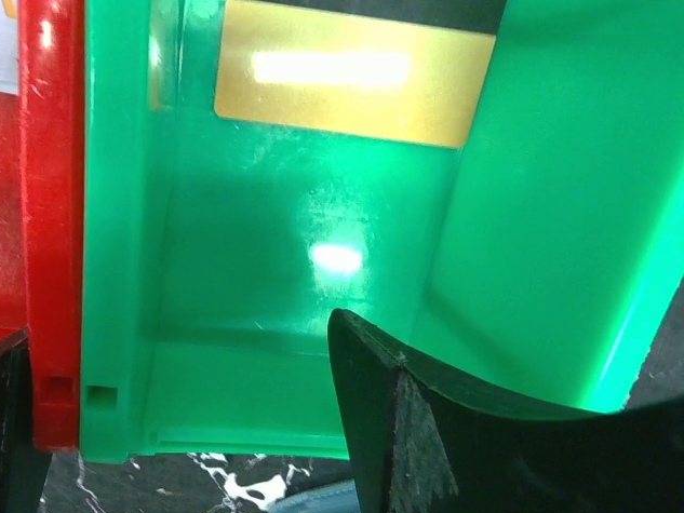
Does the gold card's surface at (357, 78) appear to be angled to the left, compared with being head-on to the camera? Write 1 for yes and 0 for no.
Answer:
0
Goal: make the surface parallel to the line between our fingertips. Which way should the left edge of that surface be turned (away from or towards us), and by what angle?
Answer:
Turn it 2° away from us.
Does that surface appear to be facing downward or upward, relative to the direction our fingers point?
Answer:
Up.
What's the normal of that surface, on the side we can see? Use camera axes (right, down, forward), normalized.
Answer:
x=0.26, y=0.35, z=-0.90
